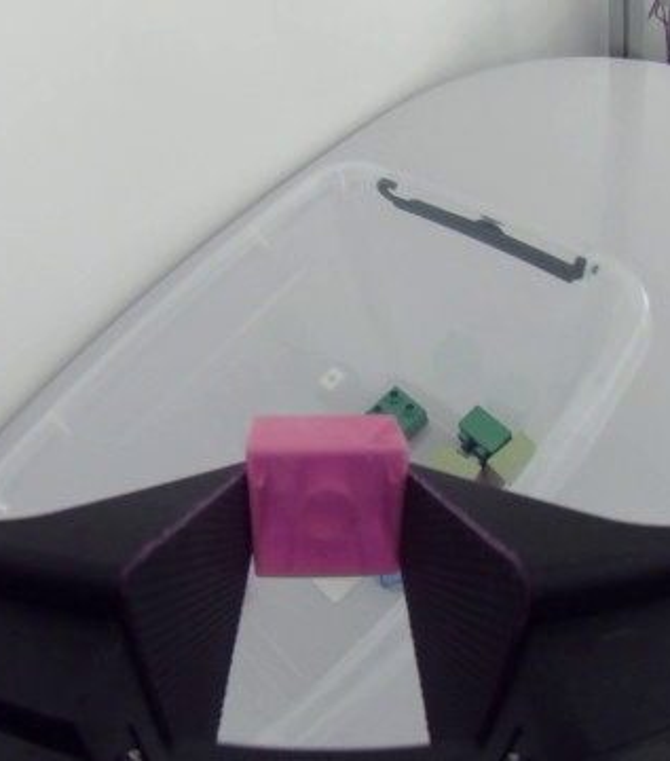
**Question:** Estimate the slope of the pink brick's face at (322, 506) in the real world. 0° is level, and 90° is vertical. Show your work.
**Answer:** Normal (right, down, forward): [0.03, 0.18, -0.98]
Up: [-0.26, -0.51, -0.82]
Result: 45°.

